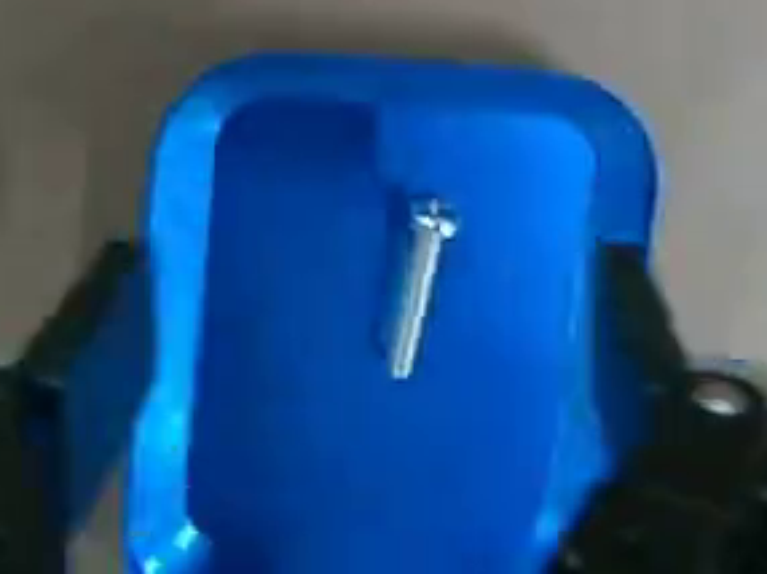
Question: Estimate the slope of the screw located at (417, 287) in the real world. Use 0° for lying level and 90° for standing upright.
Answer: 1 degree

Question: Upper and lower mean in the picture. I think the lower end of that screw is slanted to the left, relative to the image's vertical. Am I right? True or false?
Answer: true

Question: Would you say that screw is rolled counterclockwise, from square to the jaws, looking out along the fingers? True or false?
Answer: false

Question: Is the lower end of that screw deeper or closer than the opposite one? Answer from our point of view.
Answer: deeper

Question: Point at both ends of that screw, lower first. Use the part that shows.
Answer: (396, 379) and (437, 199)

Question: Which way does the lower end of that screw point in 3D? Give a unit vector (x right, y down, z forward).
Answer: (-0.20, 0.88, 0.44)

